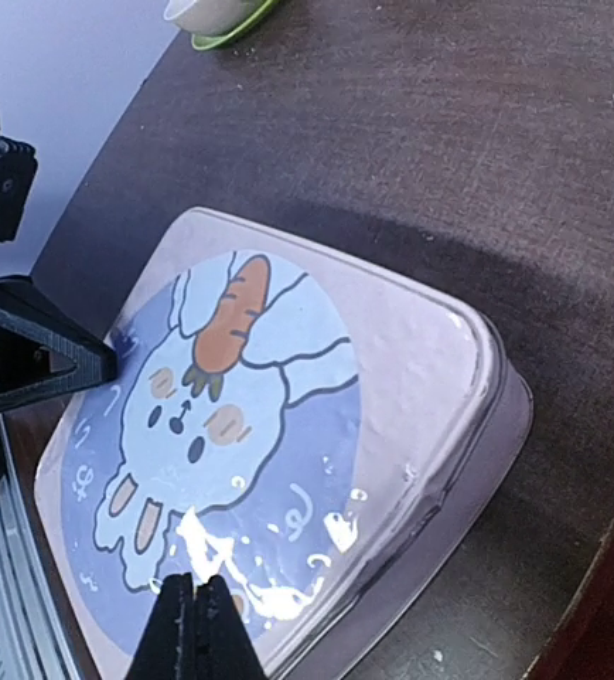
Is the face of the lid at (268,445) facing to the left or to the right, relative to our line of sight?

left

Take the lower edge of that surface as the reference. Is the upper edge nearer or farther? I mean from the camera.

farther

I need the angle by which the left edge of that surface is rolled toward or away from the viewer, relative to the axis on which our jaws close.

45° away

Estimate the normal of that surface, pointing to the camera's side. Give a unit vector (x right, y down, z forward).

[-0.56, -0.38, -0.74]

